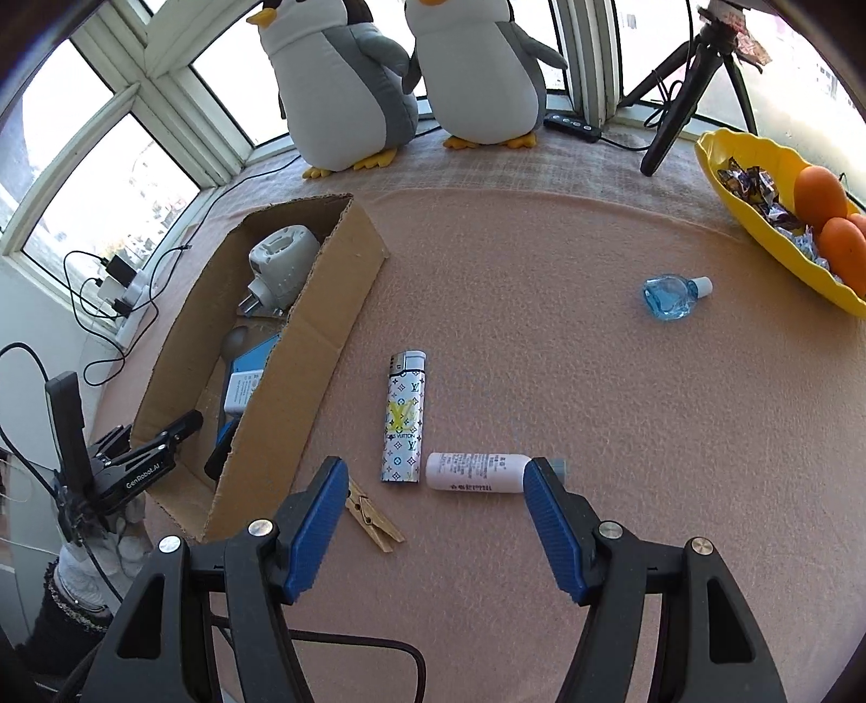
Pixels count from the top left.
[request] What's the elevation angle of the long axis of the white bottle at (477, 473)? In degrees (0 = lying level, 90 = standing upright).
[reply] 3 degrees
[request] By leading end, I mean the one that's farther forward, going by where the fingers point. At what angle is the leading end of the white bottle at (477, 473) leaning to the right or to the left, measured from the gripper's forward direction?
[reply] to the left by 75 degrees
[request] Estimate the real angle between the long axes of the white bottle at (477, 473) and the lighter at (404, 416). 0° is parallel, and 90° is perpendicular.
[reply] 87 degrees
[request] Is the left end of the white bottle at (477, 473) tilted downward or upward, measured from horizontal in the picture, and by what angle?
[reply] upward by 3 degrees
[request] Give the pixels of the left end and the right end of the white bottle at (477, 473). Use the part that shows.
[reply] (425, 469) and (530, 475)
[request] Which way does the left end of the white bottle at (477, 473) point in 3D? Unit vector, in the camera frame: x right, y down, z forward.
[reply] x=-0.96, y=0.01, z=0.27
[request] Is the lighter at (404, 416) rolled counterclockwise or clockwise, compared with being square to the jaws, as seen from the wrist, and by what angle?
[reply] clockwise by 4 degrees
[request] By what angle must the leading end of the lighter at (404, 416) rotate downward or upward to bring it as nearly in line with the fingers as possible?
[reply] turn it downward by 53 degrees
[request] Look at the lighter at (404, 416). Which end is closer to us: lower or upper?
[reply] the lower end
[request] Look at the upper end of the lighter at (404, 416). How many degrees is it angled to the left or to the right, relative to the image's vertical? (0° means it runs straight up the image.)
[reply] to the right by 5 degrees
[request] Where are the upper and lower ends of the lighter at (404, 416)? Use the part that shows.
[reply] (411, 349) and (399, 483)
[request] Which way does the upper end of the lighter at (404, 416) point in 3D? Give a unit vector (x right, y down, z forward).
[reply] x=0.06, y=-0.90, z=0.44
